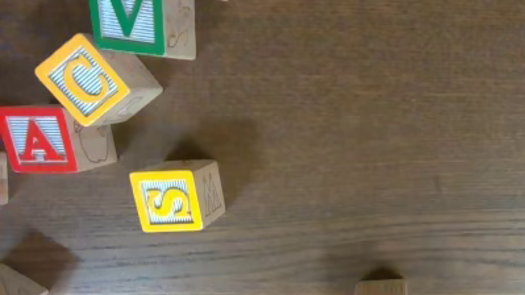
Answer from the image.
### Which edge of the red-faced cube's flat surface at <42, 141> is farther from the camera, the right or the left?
Left.

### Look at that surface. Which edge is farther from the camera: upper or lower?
Lower.

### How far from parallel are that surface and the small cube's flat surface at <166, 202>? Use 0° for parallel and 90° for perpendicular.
2 degrees.

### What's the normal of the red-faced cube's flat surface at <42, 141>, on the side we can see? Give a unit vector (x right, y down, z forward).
[-0.29, 0.14, -0.95]

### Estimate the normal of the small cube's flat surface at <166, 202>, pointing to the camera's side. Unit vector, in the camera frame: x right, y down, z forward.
[-0.30, 0.17, -0.94]

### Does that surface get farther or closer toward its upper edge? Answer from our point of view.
Closer.

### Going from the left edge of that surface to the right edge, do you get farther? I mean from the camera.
No.

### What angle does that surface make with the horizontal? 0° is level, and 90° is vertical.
1 degree.

